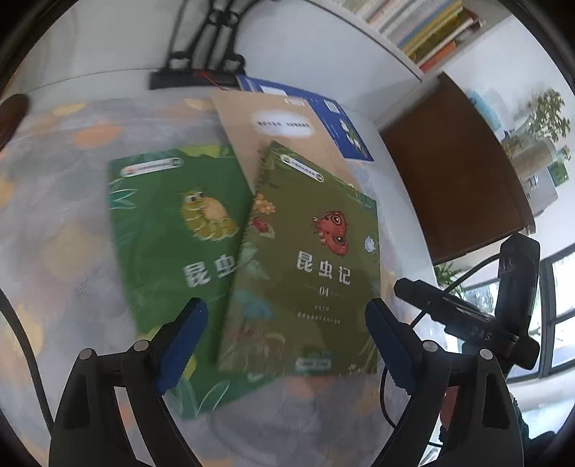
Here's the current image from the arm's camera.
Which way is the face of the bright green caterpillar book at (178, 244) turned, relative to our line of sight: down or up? up
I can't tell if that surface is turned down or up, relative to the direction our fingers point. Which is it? up
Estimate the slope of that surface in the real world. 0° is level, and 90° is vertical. 1°
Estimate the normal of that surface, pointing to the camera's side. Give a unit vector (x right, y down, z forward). [0.46, -0.35, -0.81]
